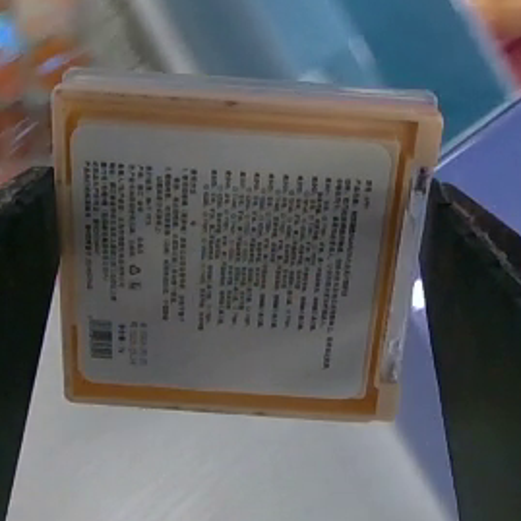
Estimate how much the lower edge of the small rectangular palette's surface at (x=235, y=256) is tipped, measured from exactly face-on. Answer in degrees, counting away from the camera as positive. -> 32
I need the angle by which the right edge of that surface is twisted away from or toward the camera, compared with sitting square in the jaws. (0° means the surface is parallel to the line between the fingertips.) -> Away by 2 degrees.
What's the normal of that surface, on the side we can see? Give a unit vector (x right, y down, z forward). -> [0.01, 0.53, -0.85]
